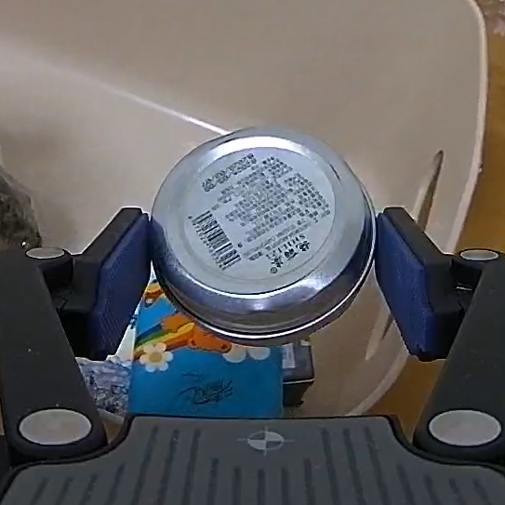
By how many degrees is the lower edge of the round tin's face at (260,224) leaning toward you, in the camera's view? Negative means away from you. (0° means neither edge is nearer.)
28
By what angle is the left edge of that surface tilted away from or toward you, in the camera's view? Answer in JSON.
{"direction": "away", "degrees": 7}
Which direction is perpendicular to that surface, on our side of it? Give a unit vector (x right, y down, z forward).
x=-0.12, y=-0.44, z=-0.89
